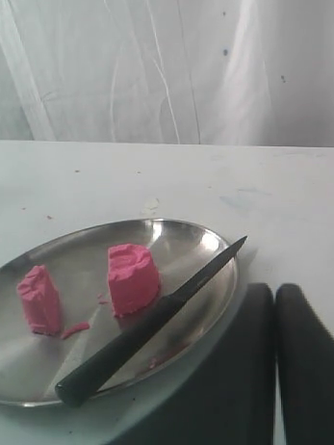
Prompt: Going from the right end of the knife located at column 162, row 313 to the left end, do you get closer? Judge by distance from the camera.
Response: yes

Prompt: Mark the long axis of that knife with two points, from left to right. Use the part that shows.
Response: column 62, row 402 and column 246, row 237

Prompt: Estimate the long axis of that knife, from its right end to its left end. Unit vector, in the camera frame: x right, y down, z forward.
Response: x=-0.62, y=0.42, z=-0.67

